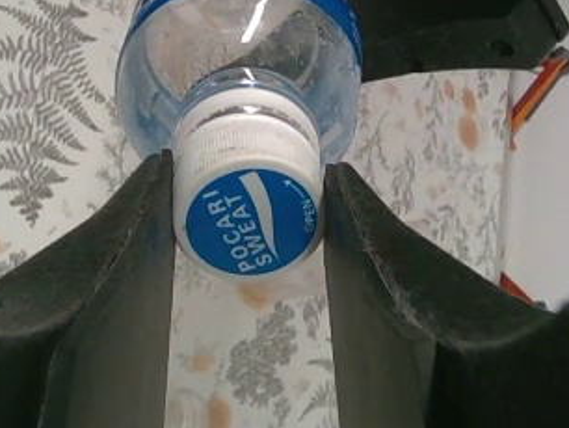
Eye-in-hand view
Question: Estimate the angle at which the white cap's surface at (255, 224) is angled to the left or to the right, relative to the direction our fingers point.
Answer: right by 3 degrees

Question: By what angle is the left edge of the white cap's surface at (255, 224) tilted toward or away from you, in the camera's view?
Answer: toward by 2 degrees

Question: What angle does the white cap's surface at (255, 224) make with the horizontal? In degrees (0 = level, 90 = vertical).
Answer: 56 degrees

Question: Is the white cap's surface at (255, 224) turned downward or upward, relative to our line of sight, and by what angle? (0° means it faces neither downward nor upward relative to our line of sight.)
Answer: down by 37 degrees

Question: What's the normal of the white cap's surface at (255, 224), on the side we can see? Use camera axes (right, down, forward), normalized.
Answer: [0.07, 0.59, -0.81]

